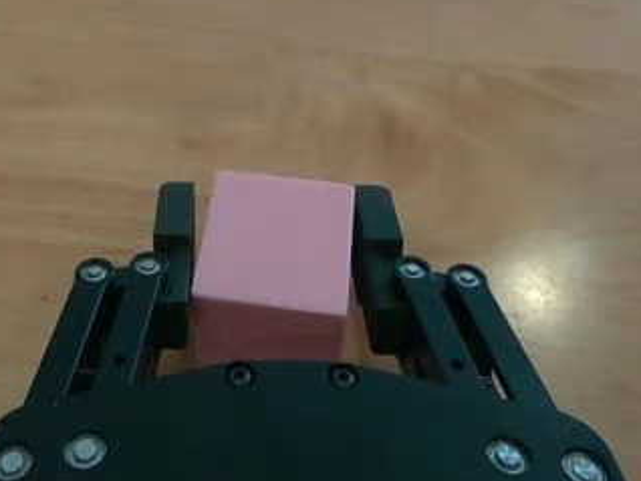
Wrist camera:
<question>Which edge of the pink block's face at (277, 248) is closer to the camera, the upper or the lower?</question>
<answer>lower</answer>
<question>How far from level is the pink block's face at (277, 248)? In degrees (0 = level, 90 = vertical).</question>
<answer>5°</answer>
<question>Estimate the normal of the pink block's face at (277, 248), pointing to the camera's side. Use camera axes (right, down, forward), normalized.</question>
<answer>[0.07, -0.63, -0.77]</answer>
